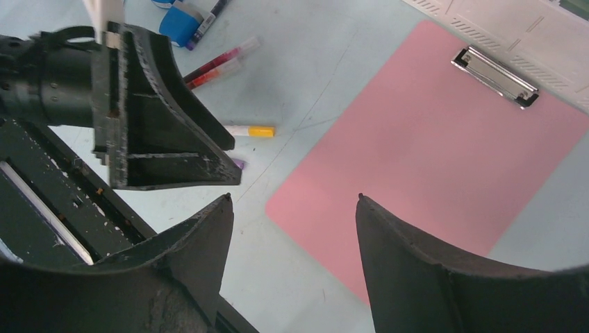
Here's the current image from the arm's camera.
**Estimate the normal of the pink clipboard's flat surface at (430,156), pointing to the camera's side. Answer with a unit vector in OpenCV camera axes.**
(-0.14, -0.17, -0.98)

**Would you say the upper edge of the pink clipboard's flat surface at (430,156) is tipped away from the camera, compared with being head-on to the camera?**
yes

